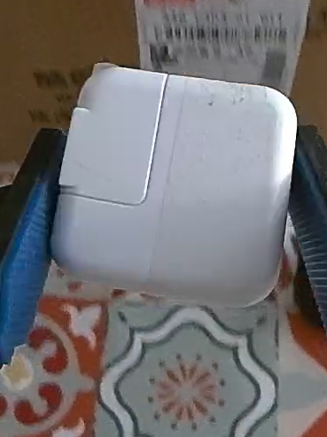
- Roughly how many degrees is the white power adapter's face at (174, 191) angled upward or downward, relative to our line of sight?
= 7 degrees up
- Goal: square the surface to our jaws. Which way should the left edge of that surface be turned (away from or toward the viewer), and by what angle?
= turn it 1 degree toward the viewer
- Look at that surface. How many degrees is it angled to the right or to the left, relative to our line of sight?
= 1 degree left
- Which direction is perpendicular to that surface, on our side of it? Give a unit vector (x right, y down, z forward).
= (-0.03, -0.07, -1.00)
